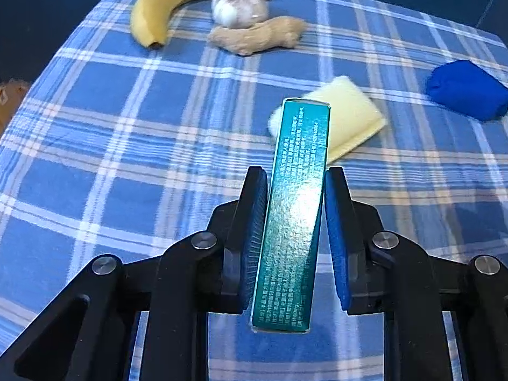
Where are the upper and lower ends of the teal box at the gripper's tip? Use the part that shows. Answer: (307, 100) and (278, 332)
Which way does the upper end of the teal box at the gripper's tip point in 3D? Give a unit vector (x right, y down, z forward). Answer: x=0.17, y=-0.96, z=0.23
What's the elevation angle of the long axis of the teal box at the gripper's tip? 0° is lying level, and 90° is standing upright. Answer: 15°
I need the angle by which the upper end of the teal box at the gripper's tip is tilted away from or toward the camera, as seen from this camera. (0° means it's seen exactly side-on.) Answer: away by 11°
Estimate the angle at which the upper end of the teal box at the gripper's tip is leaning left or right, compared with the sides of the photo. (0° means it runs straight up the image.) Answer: right by 7°
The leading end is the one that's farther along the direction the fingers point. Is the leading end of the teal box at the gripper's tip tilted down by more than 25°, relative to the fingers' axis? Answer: no
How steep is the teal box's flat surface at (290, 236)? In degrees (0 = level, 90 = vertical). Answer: 16°
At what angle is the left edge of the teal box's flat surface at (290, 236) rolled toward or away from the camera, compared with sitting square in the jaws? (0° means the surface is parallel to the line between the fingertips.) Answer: toward by 4°
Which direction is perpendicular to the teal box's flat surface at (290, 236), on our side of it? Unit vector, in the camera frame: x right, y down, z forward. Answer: x=-0.03, y=-0.24, z=-0.97
